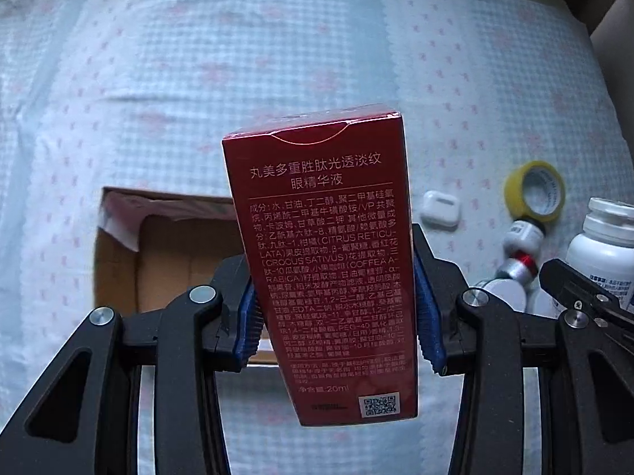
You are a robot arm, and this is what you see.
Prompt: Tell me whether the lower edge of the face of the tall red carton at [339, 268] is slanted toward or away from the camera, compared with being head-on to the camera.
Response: away

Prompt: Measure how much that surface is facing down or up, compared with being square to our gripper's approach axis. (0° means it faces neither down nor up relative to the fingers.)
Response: up by 8 deg

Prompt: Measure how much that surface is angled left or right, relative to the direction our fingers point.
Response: left by 1 deg

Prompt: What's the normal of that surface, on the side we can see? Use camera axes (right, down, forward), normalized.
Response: (-0.07, 0.38, -0.92)

